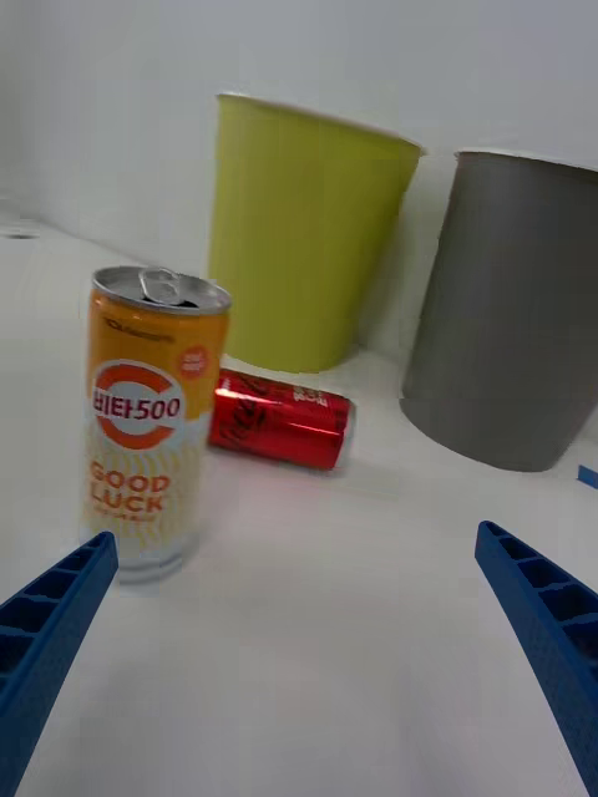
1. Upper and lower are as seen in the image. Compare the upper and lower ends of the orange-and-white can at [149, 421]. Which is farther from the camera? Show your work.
Ends: upper [157, 268]; lower [143, 579]
Axis, lower to upper (right, down, forward): (0.17, -0.88, -0.44)
Result: The lower end.
